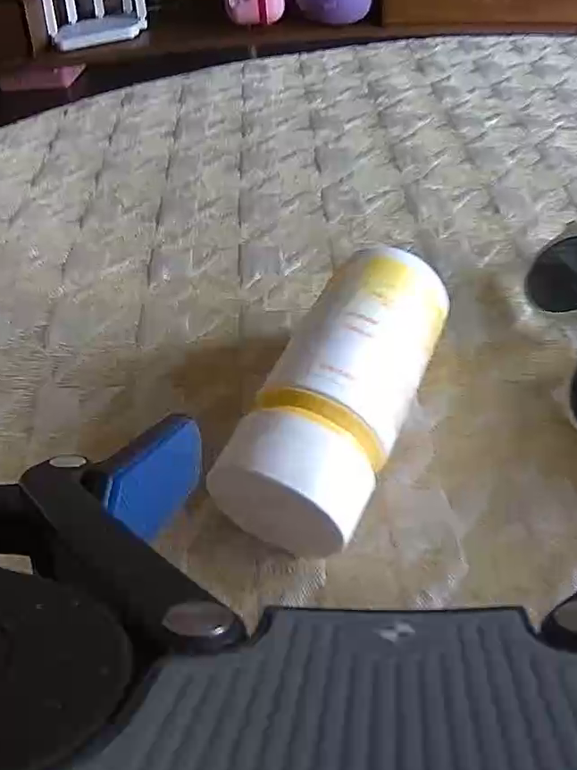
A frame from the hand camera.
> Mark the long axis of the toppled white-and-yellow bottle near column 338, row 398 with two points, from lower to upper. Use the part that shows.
column 266, row 542 and column 410, row 252
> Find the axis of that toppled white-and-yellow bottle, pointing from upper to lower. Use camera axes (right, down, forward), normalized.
x=-0.42, y=0.74, z=-0.53
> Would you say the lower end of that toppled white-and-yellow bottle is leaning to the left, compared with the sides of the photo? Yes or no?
Yes.
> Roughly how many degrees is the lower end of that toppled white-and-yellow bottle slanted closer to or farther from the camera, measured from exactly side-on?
35° closer.
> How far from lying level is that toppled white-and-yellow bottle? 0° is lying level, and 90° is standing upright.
3°.
